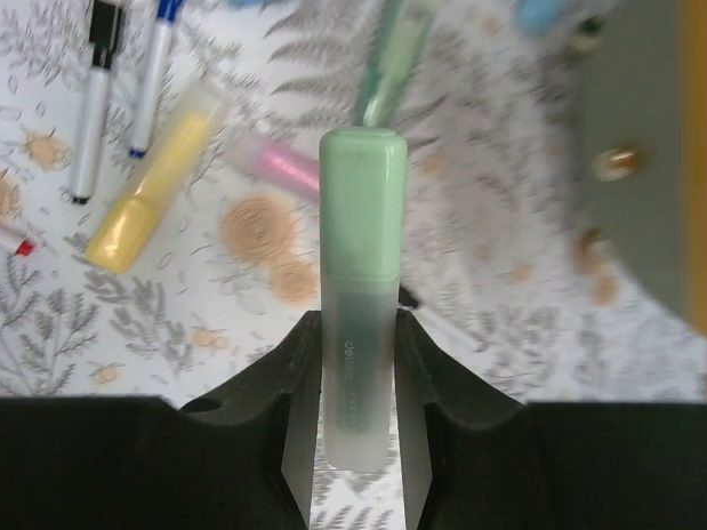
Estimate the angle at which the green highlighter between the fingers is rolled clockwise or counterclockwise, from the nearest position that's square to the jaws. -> 2° clockwise
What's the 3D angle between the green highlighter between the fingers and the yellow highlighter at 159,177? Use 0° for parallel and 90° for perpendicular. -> 36°
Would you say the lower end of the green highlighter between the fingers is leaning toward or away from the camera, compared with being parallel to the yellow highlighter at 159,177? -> Away
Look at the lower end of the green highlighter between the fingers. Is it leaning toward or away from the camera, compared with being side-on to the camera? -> Away
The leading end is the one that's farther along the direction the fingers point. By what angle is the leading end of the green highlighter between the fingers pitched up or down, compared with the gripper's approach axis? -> 58° up
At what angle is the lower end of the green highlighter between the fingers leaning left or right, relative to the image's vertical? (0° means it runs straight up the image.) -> 1° left
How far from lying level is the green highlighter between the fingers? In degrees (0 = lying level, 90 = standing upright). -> 3°
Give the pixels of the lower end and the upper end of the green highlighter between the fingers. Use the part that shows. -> 355,470 and 363,128
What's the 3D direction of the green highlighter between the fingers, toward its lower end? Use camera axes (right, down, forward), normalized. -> x=-0.02, y=0.95, z=0.32
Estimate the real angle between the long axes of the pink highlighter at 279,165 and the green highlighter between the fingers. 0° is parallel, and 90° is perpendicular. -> 64°
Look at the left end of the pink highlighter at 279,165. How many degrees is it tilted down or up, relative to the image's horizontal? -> 25° up
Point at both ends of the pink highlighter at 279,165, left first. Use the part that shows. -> 230,142 and 326,187
